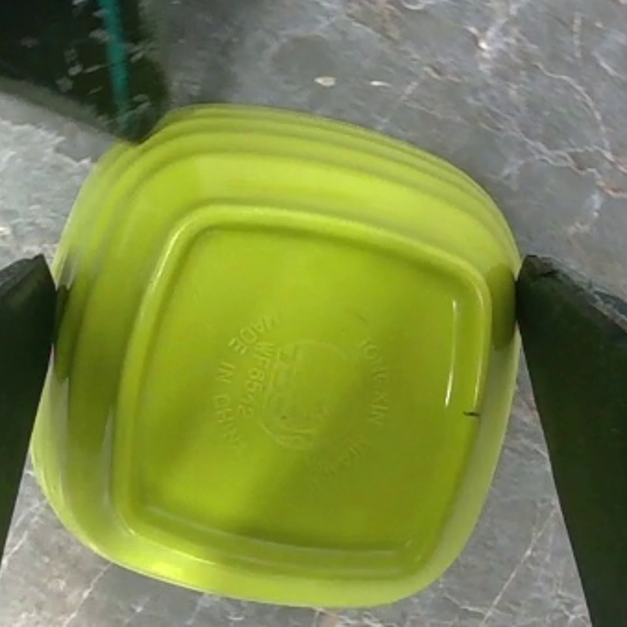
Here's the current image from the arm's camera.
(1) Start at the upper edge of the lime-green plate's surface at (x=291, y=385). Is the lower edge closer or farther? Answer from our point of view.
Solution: farther
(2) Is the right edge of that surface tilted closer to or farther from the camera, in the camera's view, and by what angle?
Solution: farther by 7 degrees
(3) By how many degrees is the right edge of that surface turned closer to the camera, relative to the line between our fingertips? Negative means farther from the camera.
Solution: -7
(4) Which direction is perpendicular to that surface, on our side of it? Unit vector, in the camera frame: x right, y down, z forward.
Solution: (0.14, 0.20, -0.97)
